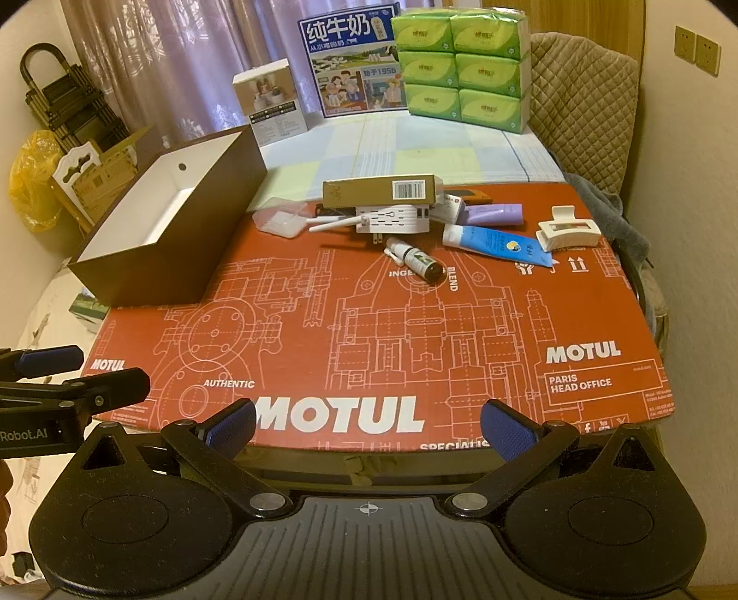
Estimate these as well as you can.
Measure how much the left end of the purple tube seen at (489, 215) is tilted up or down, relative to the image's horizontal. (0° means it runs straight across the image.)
4° down
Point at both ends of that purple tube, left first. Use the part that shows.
(456, 217) and (522, 213)
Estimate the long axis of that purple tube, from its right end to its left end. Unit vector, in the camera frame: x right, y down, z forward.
(-0.91, 0.03, 0.42)
